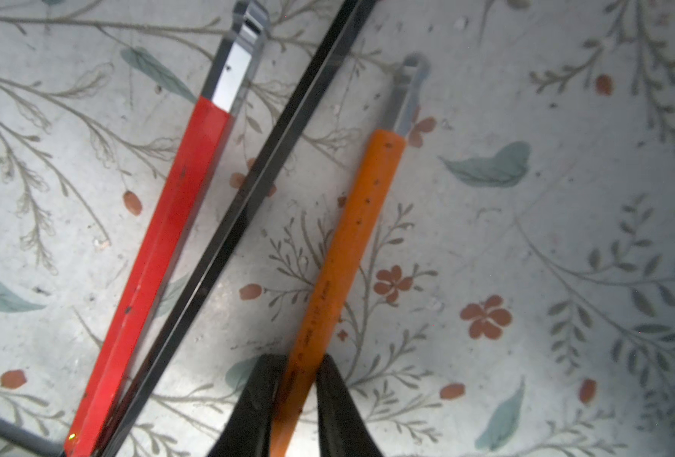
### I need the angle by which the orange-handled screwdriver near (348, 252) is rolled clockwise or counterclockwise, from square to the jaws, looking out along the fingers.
Clockwise by 22 degrees.

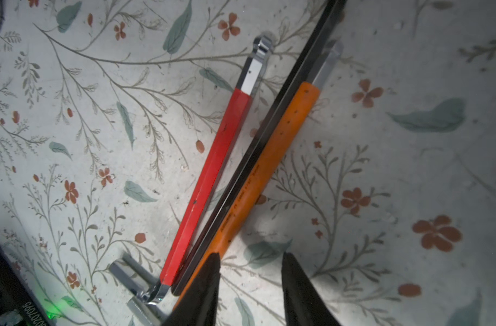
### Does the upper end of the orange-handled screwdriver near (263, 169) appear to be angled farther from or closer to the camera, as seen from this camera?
Closer to the camera.

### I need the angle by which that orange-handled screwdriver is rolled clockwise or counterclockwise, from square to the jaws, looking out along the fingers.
Clockwise by 31 degrees.

